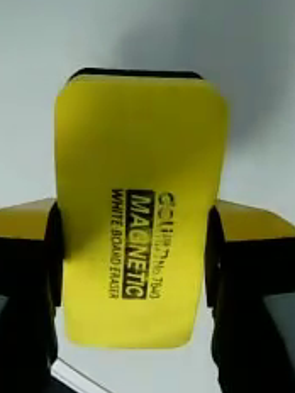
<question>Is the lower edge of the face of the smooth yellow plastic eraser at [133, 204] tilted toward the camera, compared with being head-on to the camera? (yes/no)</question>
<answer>No</answer>
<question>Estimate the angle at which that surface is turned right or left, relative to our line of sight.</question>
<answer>0°</answer>
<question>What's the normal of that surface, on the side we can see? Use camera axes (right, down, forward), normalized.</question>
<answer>x=0.04, y=0.36, z=-0.93</answer>
